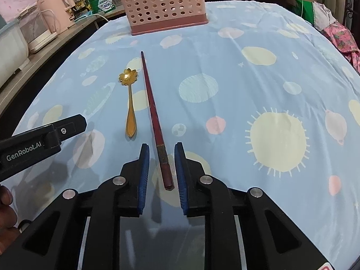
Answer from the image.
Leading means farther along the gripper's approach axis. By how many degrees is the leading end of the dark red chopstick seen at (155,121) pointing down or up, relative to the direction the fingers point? 29° up
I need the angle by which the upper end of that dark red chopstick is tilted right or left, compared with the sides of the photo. 11° left
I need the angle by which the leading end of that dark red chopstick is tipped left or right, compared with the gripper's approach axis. 11° left
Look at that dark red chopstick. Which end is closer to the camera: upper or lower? Lower
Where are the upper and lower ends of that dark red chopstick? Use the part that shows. (141,51) and (170,190)
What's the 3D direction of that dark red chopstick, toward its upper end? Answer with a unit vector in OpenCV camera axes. x=-0.25, y=-0.79, z=0.57
